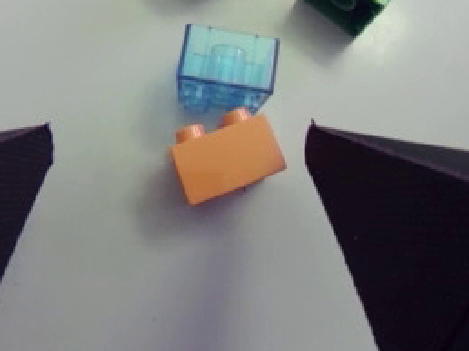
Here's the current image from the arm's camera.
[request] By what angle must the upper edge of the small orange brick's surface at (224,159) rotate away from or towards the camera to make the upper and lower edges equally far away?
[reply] Turn it towards the camera by 4 degrees
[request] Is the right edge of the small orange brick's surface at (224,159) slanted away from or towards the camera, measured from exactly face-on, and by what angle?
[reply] Away by 5 degrees
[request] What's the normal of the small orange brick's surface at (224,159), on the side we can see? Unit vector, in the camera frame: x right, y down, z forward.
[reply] x=0.12, y=-0.03, z=-0.99
